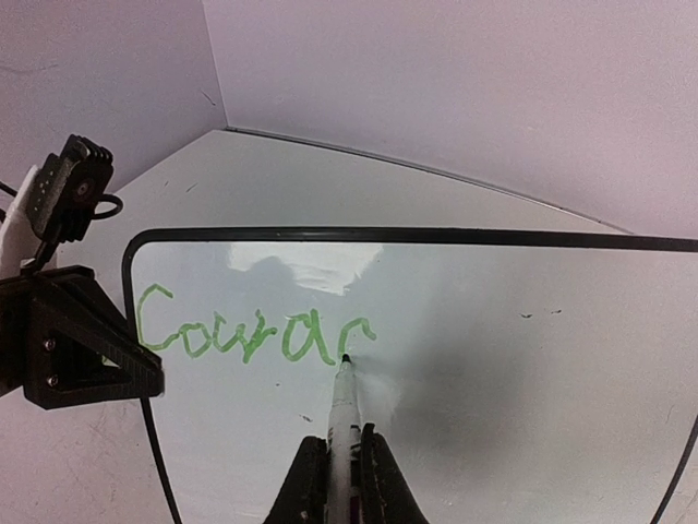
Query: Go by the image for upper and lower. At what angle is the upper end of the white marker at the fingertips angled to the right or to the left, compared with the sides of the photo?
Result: to the right by 1°
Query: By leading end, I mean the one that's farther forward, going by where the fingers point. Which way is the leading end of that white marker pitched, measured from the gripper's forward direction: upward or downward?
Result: downward
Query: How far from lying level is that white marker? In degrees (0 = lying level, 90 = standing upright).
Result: 35°
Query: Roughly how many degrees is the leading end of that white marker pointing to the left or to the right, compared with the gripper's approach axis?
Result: to the right by 1°
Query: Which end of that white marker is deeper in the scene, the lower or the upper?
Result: the upper end
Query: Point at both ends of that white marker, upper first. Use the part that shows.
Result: [345, 354] and [342, 523]
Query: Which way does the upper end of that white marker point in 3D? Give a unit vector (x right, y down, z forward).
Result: x=-0.01, y=-0.14, z=0.99
